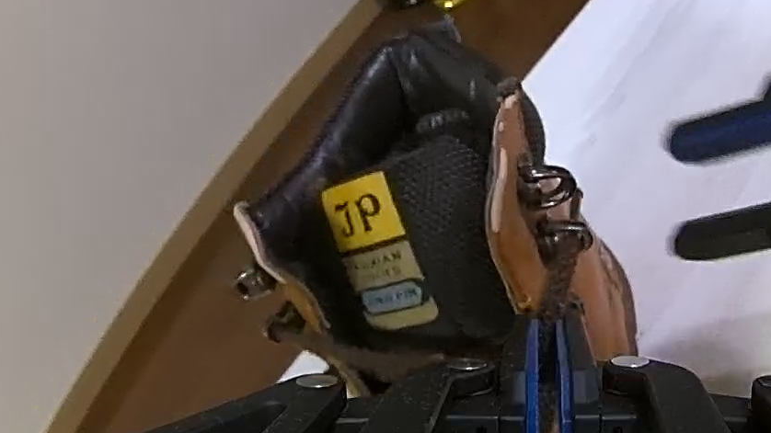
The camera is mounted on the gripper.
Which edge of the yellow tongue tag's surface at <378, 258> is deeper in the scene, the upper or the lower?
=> the lower edge
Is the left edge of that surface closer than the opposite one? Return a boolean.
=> false
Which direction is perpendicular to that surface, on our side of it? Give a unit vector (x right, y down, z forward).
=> (-0.50, 0.24, -0.83)
